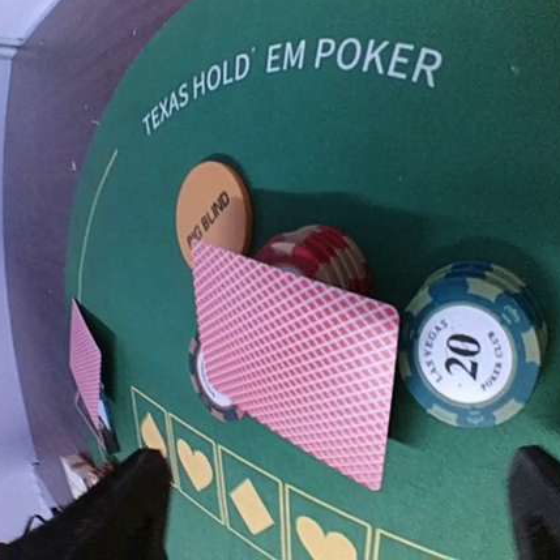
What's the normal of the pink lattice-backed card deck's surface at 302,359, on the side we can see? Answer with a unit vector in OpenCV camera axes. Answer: x=-0.72, y=0.25, z=-0.65
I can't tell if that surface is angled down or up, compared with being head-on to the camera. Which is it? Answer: Down.
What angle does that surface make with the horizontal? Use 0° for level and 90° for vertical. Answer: 7 deg.
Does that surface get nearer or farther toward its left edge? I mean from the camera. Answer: Farther.
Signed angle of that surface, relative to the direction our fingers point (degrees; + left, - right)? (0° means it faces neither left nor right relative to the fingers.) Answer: 39
